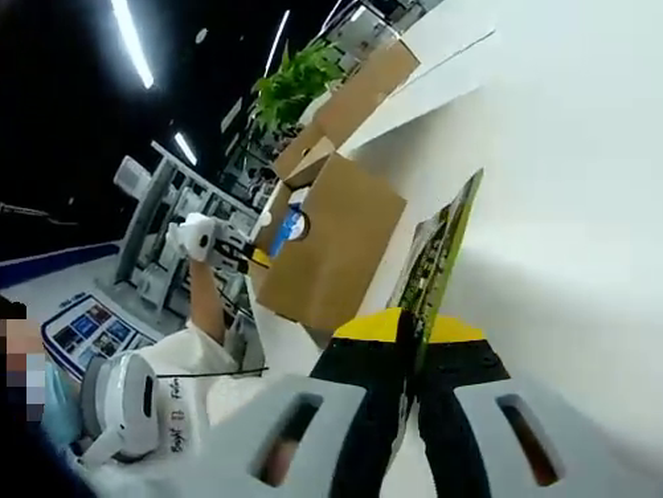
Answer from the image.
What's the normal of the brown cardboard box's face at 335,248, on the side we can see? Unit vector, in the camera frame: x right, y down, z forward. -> (0.34, 0.12, -0.93)
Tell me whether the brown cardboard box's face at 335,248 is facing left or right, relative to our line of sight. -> Right
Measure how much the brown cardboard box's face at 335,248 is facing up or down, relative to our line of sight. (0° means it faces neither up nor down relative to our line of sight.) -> Down by 7 deg
